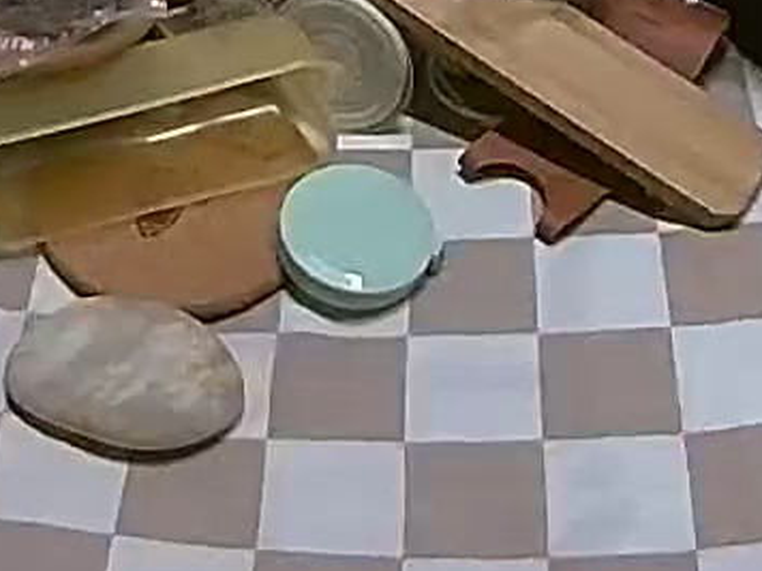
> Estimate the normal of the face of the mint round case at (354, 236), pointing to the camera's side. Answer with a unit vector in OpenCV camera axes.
x=0.14, y=-0.48, z=-0.87
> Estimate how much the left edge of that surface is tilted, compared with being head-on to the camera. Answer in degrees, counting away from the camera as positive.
-9
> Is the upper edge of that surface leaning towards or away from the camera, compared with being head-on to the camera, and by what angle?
Away from the camera by 31°
